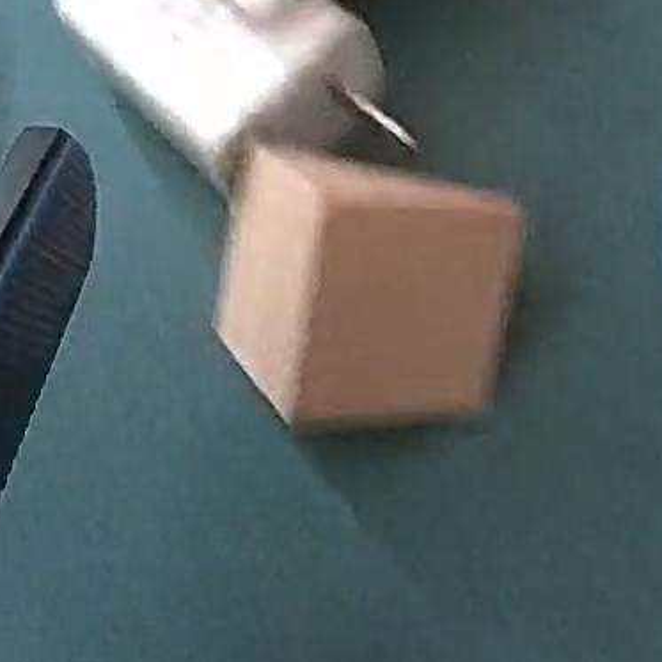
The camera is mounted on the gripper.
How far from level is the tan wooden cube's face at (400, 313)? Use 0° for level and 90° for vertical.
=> 53°
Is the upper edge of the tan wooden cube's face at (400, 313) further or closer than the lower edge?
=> closer
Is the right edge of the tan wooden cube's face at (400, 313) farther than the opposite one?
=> yes
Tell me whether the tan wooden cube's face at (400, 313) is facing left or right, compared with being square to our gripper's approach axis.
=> right
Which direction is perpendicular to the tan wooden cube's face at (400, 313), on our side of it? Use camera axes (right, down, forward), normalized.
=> x=0.30, y=0.40, z=-0.87
